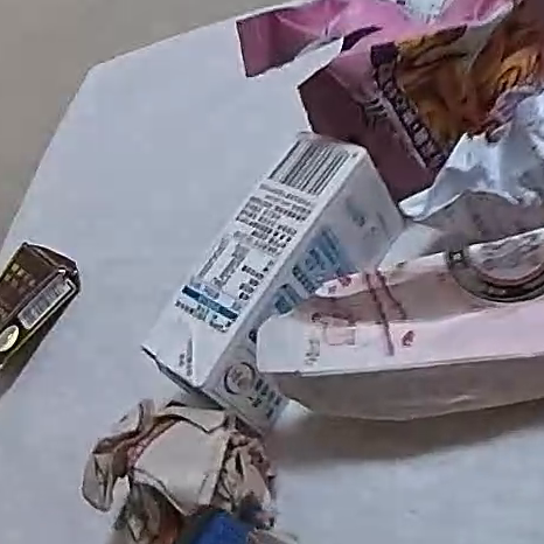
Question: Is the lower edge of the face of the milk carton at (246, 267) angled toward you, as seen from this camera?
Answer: Yes

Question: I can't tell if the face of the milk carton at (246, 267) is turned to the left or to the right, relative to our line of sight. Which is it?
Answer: Left

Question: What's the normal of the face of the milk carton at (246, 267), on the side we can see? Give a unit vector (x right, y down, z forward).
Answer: x=-0.44, y=-0.51, z=-0.74

